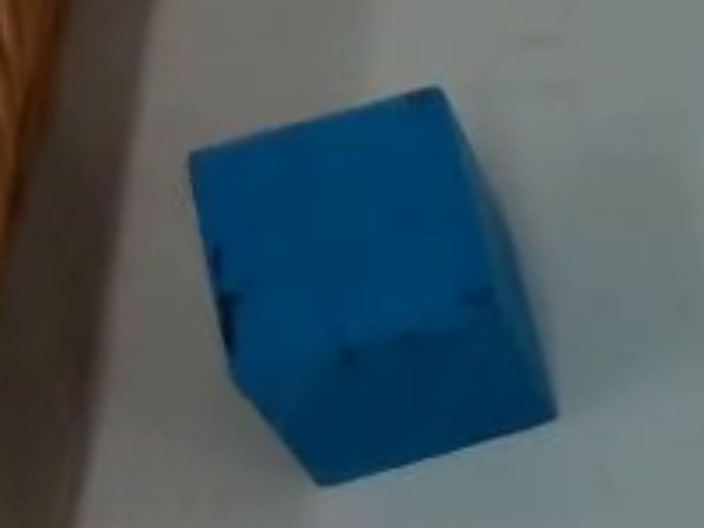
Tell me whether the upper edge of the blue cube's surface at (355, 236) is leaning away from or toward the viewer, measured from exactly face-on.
Away
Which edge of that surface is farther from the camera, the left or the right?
Left
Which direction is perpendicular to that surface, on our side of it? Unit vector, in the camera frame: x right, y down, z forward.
(-0.29, -0.50, -0.82)
